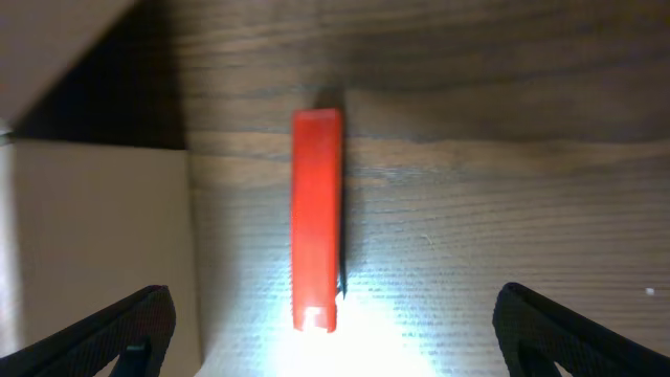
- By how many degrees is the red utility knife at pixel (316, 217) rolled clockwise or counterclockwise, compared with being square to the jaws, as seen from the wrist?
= CW by 2°
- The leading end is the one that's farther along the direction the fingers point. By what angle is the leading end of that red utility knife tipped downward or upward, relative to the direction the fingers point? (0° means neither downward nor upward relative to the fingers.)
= up by 64°
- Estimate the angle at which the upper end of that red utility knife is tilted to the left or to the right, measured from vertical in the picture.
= right by 2°
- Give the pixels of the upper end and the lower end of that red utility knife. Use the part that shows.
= (320, 108) and (311, 331)
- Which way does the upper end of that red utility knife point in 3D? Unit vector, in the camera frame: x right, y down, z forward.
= (0.04, -1.00, 0.02)
